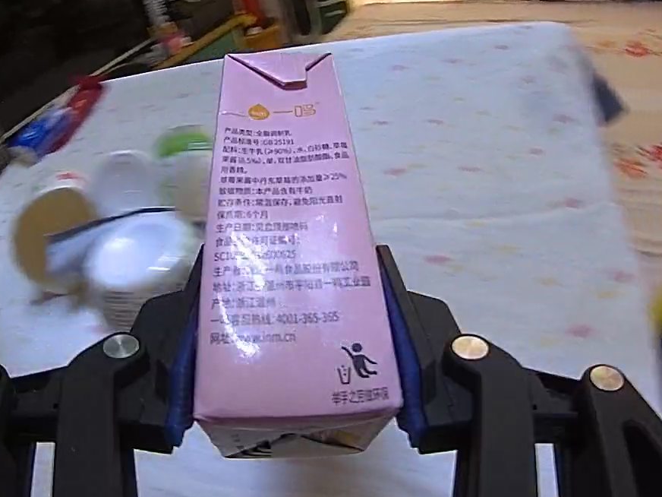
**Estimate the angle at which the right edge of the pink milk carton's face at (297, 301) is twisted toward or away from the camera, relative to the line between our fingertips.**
0°

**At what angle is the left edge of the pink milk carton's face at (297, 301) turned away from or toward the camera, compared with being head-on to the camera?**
toward by 1°

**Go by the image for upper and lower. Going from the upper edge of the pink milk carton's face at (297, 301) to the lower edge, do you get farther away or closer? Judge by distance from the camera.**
closer

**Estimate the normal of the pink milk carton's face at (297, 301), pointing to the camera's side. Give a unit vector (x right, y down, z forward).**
[0.07, -0.56, -0.82]

